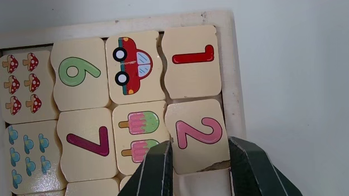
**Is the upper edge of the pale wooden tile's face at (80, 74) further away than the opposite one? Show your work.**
Normal (right, down, forward): (-0.03, -0.18, -0.98)
Result: Yes.

